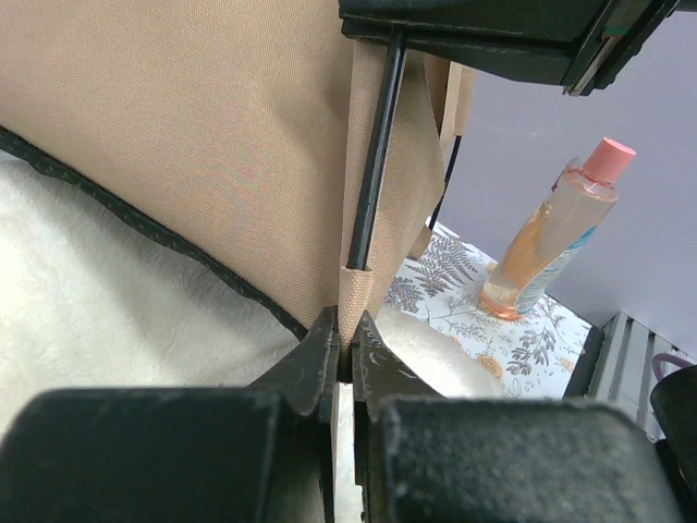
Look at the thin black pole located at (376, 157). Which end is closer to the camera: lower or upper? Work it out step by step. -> Ends: upper (400, 29); lower (355, 269)
Axis, lower to upper (right, down, forward): (0.18, -0.98, 0.11)
Result: Lower.
